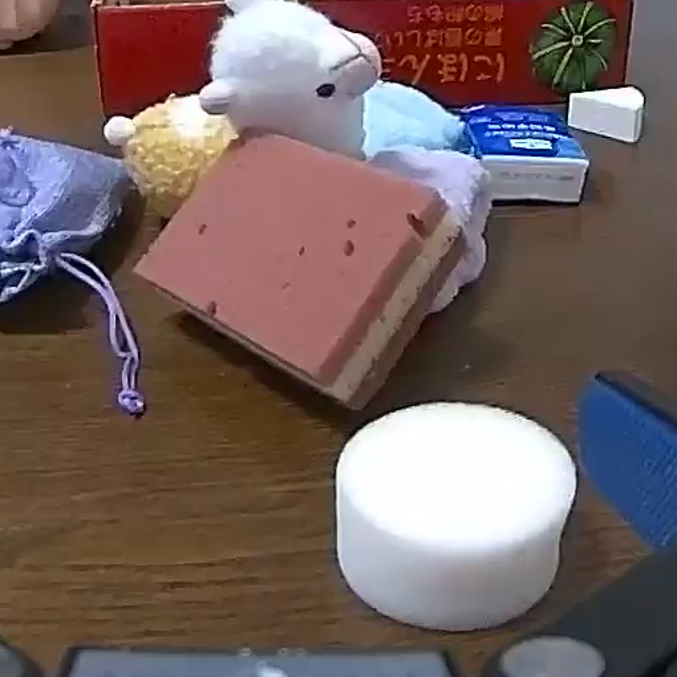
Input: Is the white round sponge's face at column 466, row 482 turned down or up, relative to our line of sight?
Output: Up.
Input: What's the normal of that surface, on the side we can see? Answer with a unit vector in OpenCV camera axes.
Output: [-0.01, -0.83, -0.56]
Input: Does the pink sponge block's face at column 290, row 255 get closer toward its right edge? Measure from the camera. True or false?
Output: True.
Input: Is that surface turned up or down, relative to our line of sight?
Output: Up.
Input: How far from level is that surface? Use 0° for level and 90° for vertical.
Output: 39 degrees.
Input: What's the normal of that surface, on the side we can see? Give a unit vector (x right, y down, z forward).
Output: [-0.47, -0.45, -0.76]
